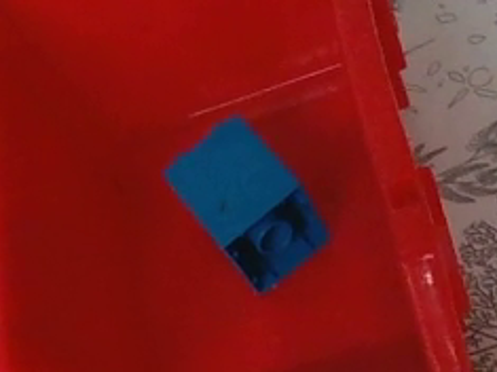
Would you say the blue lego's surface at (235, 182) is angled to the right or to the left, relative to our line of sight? to the left
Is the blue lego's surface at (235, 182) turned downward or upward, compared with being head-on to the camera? upward
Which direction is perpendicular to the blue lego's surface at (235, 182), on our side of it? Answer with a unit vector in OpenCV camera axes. x=-0.39, y=-0.53, z=-0.75
